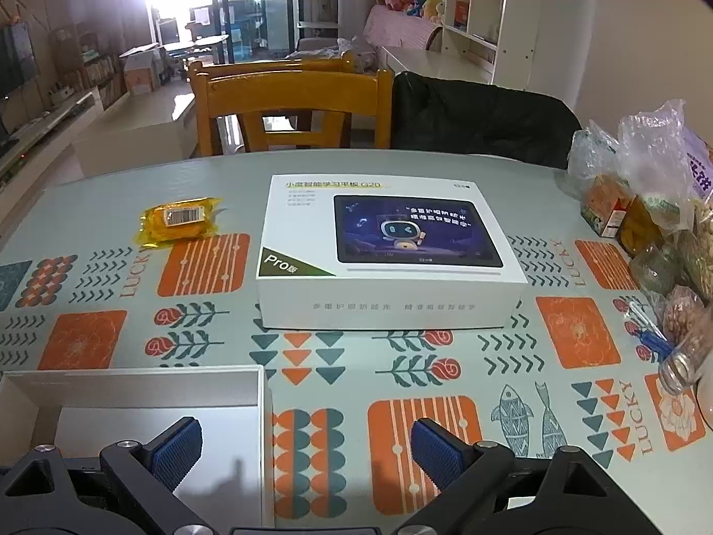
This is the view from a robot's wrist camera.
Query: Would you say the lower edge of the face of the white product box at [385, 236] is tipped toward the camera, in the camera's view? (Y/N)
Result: Y
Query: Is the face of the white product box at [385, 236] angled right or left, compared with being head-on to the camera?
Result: right
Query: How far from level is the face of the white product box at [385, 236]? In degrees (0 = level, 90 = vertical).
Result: 0°
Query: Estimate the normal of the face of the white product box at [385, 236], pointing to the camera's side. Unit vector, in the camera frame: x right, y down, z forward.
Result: x=0.07, y=-0.72, z=-0.68
